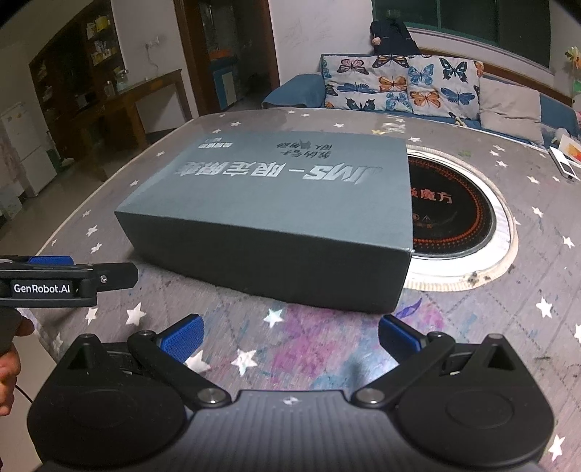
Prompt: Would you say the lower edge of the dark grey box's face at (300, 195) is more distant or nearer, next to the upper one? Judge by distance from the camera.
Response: nearer

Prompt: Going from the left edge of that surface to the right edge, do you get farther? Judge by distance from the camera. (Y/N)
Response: N

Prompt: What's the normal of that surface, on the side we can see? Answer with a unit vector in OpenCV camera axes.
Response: x=-0.11, y=-0.75, z=-0.65

